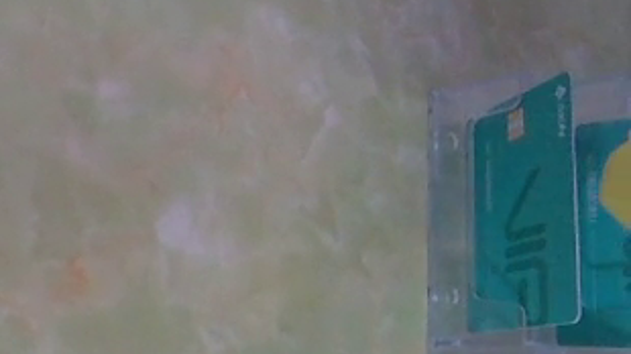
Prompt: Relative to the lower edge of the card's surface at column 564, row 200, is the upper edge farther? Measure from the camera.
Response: Yes.

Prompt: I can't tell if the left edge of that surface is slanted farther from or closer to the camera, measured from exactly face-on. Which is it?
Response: Farther.

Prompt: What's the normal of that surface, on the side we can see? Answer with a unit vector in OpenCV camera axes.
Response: (-0.66, -0.30, -0.69)

